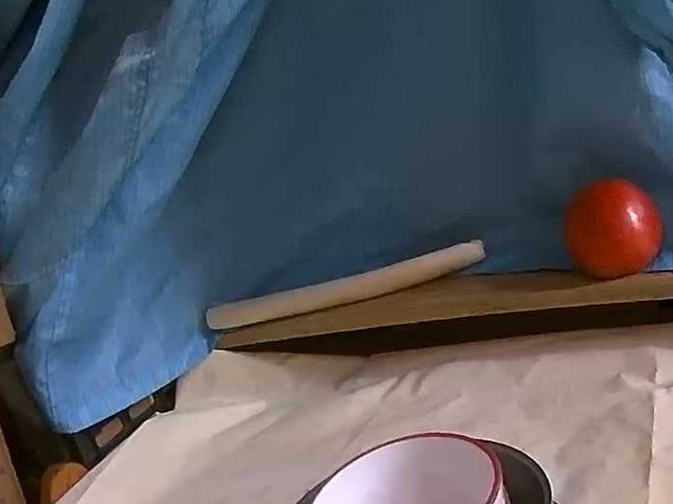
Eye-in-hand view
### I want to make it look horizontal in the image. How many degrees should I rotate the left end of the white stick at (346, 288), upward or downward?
turn it 14 degrees up

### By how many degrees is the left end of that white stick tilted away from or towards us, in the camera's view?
14 degrees away

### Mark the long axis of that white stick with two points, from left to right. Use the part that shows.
(207, 327) and (486, 256)

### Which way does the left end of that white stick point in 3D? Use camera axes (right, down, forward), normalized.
(-0.94, 0.24, 0.23)

